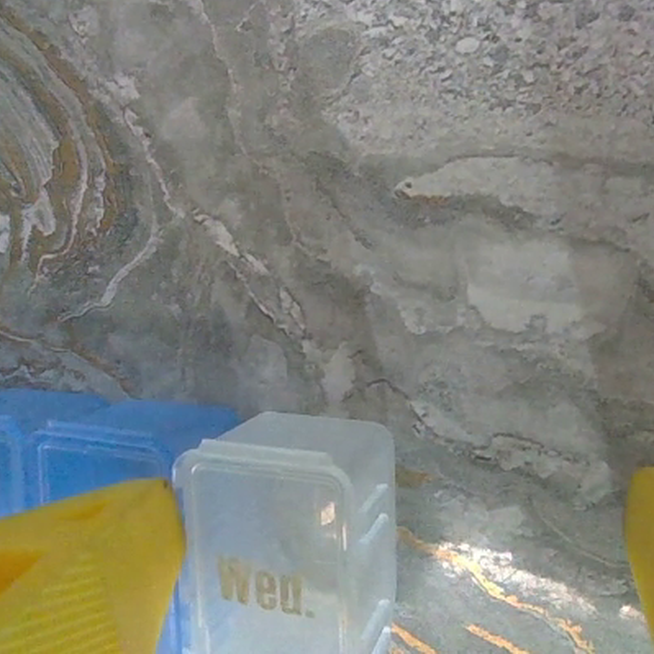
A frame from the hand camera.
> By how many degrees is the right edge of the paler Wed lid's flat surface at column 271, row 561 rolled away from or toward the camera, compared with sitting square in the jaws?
Toward by 11°
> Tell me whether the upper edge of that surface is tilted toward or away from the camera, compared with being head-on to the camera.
Toward
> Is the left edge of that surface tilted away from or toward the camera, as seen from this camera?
Away
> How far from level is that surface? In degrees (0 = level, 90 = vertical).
7°
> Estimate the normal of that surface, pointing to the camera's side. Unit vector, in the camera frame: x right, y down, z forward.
(-0.29, 0.21, -0.93)
